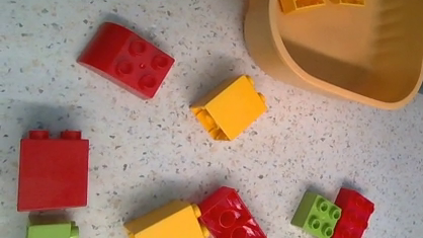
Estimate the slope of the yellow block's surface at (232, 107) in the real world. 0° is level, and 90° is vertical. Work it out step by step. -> Normal (right, down, forward): x=0.36, y=-0.02, z=-0.93
Up: x=0.37, y=-0.02, z=-0.93
Result: 0 deg.
